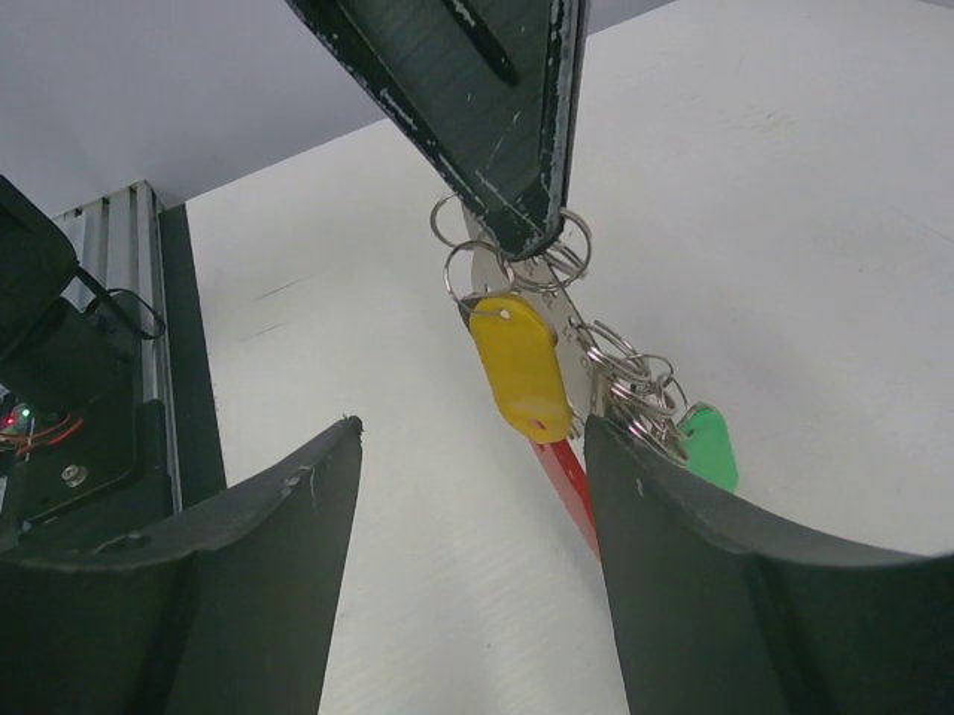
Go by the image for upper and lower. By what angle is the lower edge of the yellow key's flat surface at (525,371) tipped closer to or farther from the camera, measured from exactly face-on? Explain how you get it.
Normal (right, down, forward): [-0.40, 0.57, -0.72]
Result: 39° farther
